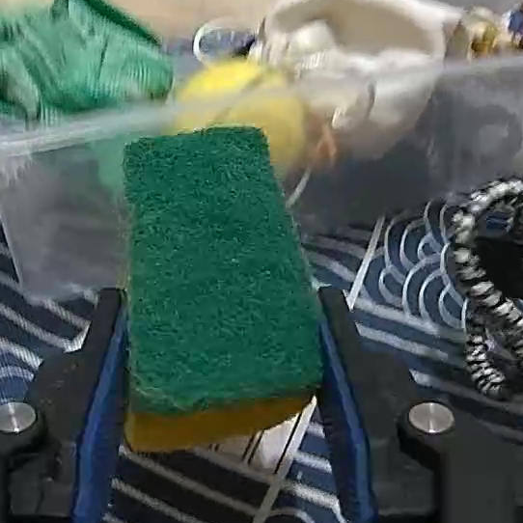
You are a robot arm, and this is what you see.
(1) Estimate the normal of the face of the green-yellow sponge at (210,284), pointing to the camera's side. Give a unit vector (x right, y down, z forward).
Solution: [0.17, -0.51, -0.84]
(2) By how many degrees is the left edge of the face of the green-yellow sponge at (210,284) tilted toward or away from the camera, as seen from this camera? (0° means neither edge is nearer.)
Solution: 7° toward
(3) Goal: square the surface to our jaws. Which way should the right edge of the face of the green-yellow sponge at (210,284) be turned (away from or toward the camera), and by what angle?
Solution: turn it 6° toward the camera
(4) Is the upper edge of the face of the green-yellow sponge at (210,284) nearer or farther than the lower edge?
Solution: farther
